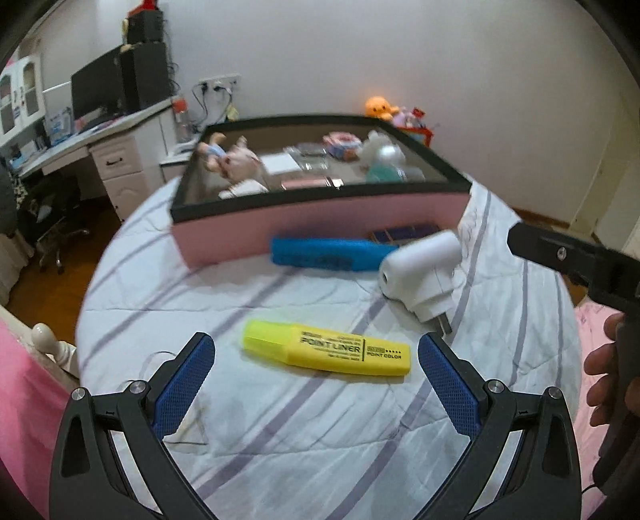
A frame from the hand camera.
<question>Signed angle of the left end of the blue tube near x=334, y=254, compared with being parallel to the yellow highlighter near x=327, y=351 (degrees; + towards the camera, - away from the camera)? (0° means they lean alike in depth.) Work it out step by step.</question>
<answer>Ends: left x=271, y=251; right x=397, y=258
Axis, right to left (right, down, forward): x=-1.00, y=-0.05, z=-0.05
Other ends: left x=243, y=333; right x=411, y=361
Other axis, right to left: x=-0.98, y=-0.18, z=0.03
Result: 5</answer>
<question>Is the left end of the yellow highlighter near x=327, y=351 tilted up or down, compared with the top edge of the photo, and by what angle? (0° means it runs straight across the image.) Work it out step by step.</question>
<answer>Ends: left x=243, y=333; right x=411, y=361
Result: Up by 10°.</answer>
